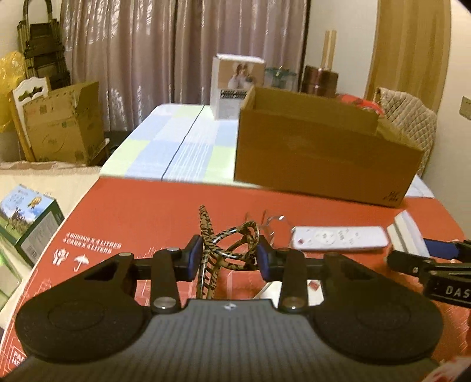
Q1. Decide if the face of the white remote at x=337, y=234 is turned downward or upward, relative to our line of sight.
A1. Up

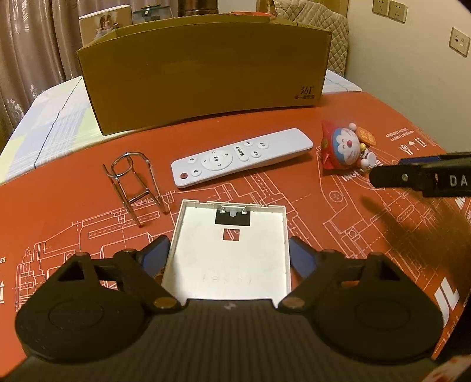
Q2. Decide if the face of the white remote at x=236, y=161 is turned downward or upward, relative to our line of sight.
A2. Up

